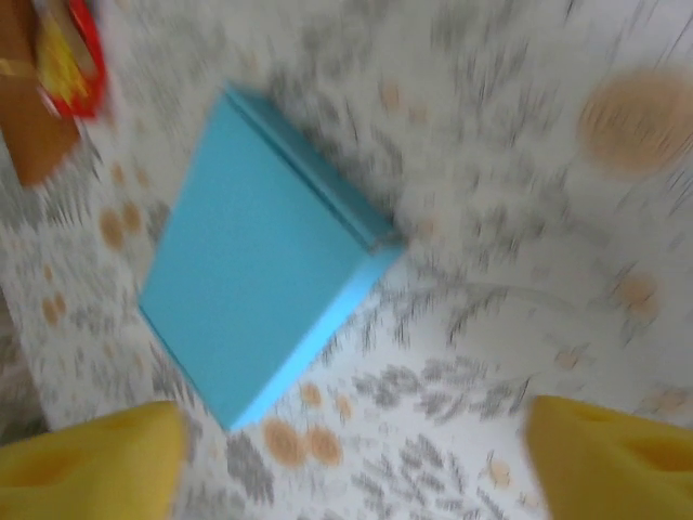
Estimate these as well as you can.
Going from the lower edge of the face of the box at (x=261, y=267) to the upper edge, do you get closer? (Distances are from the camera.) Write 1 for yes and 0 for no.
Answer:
1
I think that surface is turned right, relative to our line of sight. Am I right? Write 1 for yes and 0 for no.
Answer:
0
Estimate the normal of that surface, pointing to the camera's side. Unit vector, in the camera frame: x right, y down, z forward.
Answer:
x=-0.55, y=0.20, z=-0.81
